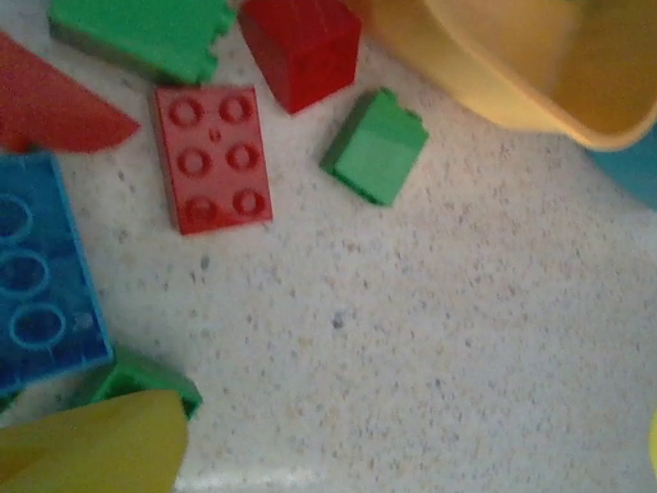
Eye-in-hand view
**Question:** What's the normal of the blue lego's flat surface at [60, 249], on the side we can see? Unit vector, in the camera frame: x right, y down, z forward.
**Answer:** (0.41, 0.20, -0.89)

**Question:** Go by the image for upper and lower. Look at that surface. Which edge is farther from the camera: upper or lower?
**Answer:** lower

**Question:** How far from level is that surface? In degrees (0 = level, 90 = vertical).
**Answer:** 2 degrees

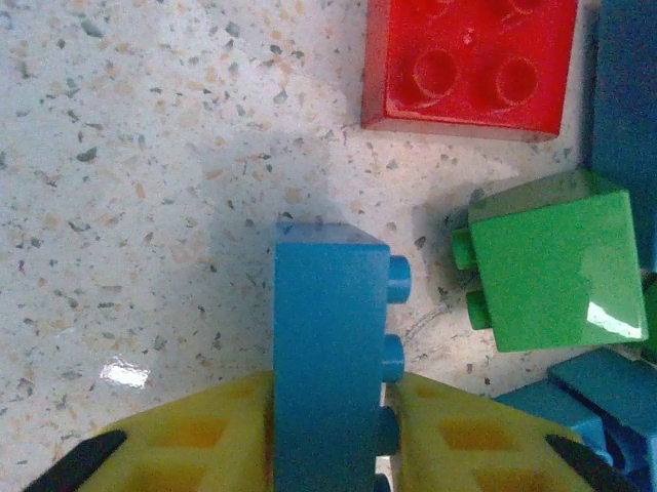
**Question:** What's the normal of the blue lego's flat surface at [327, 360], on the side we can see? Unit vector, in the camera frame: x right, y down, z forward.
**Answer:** (0.10, 0.23, -0.97)

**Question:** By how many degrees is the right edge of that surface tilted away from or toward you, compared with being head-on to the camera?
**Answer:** 7 degrees away

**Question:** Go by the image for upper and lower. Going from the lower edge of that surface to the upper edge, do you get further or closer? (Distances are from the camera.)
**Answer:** closer

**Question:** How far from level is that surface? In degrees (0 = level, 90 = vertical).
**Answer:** 5 degrees

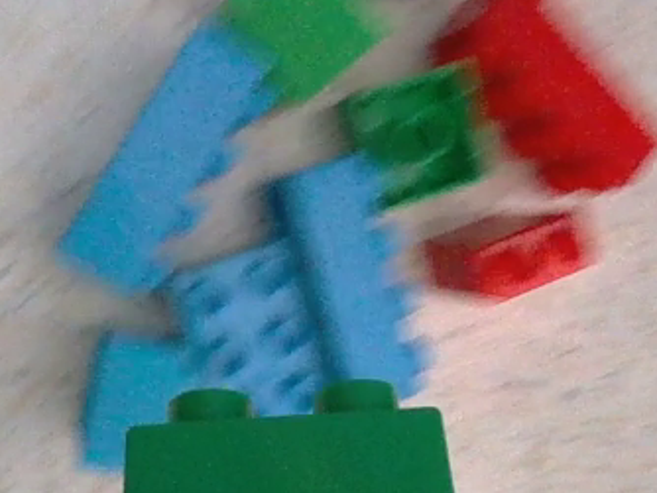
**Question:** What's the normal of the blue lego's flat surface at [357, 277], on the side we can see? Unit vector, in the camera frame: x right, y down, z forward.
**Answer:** (0.33, 0.03, -0.94)

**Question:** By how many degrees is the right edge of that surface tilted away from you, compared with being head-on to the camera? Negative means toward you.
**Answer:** 21

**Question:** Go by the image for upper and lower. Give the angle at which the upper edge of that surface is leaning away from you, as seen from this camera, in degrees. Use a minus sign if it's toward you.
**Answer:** -4

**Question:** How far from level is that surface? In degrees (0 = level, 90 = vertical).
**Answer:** 0 degrees

